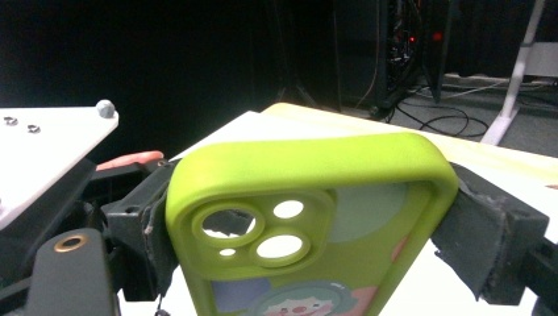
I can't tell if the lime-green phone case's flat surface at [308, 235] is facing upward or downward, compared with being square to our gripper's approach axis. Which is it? Down
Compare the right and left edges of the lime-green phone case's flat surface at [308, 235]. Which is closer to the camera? Left
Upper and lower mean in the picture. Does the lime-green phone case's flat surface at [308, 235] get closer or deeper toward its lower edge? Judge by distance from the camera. Deeper
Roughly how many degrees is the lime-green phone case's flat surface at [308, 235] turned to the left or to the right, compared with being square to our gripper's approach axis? 9° right
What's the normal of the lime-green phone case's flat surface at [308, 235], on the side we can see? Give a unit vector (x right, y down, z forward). (0.15, 0.59, -0.80)
